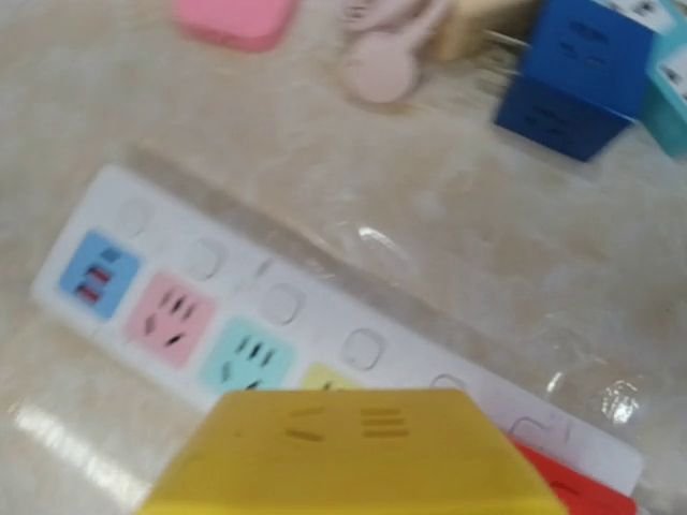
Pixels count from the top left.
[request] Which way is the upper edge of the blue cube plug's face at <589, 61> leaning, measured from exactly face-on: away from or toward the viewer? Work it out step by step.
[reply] Normal (right, down, forward): (-0.02, -0.16, -0.99)
Result: away
